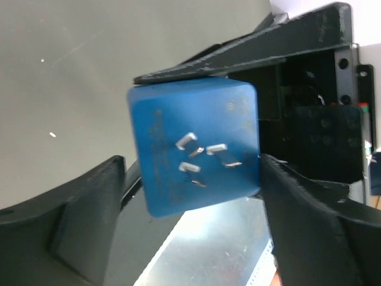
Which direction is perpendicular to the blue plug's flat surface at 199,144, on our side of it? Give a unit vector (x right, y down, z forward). x=0.28, y=0.27, z=-0.92
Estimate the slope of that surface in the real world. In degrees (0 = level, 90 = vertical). 29 deg
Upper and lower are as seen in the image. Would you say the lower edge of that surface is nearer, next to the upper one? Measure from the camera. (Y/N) N
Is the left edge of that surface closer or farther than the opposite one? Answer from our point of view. closer
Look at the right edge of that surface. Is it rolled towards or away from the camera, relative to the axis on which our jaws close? away
